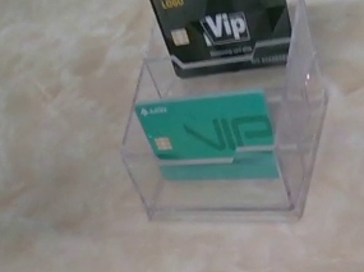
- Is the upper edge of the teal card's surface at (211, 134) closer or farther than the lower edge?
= closer
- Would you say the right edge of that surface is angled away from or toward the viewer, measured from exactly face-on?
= toward
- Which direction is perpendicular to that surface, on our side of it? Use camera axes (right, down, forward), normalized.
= (-0.46, 0.49, -0.74)
